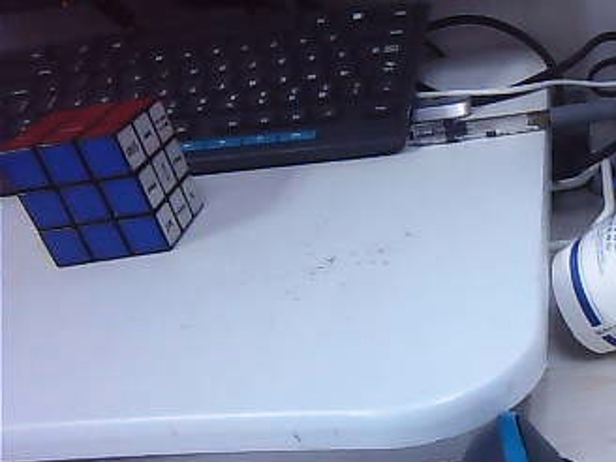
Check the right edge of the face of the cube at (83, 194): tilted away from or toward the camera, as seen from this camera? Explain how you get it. Normal (right, down, forward): (-0.17, 0.44, -0.88)
Result: toward
